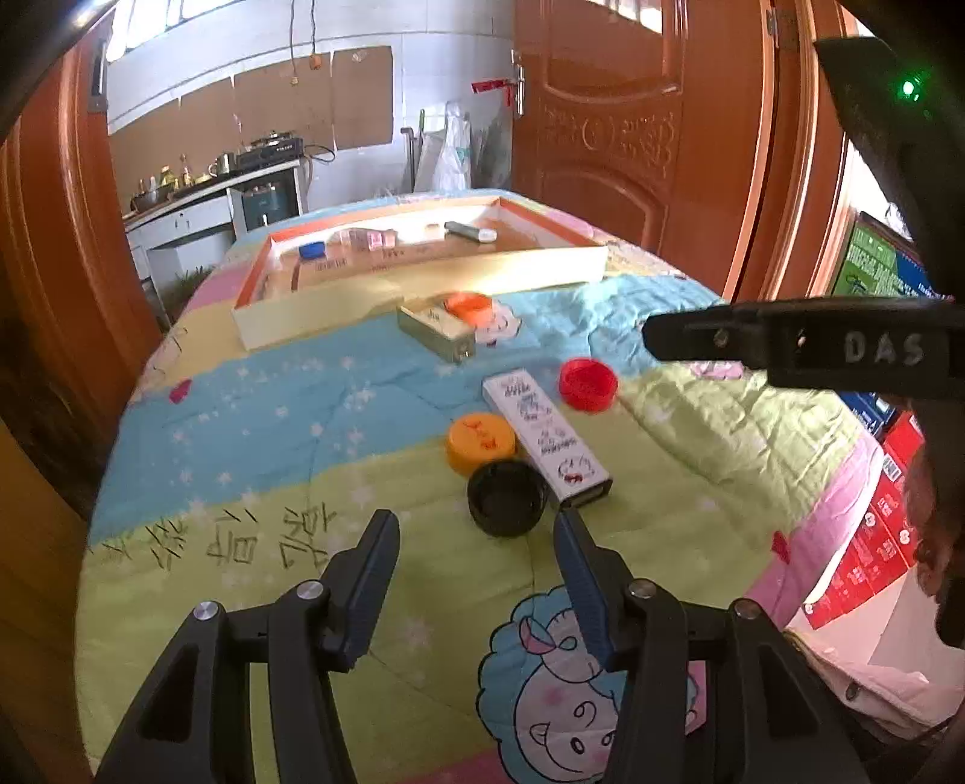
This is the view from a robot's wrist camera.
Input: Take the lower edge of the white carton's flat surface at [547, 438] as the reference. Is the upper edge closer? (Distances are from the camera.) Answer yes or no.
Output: No
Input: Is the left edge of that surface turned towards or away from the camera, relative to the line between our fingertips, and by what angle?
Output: 1 degree away
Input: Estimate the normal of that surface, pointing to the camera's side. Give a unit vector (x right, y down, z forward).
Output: (0.00, -0.76, -0.65)
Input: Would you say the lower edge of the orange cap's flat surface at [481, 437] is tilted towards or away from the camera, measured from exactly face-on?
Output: Towards
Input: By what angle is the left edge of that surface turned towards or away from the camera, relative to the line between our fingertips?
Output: 0 degrees
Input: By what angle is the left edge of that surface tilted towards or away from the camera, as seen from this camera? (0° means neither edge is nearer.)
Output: 2 degrees towards
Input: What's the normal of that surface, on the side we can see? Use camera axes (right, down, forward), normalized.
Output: (0.03, -0.76, -0.65)
